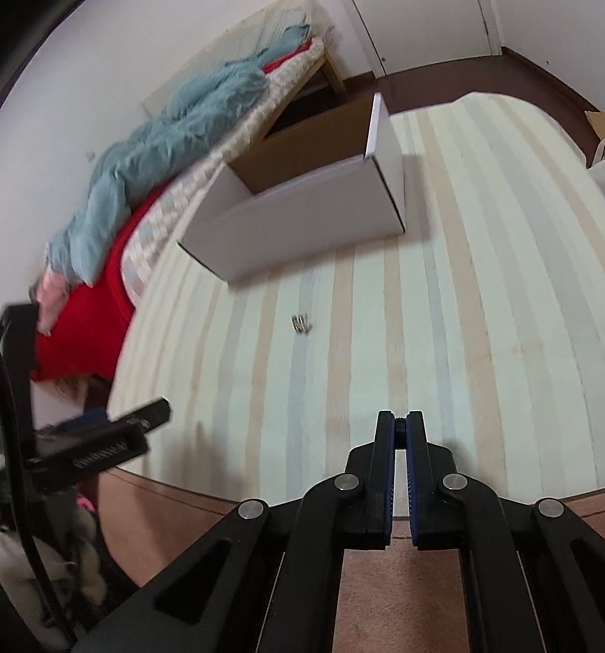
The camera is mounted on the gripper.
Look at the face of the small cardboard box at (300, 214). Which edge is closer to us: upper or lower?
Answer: upper
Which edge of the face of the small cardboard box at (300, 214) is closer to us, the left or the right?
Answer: right
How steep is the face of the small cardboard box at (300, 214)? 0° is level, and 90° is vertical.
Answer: 90°
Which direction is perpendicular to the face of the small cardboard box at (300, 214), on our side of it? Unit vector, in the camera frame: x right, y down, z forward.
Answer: [-0.11, 0.89, -0.45]
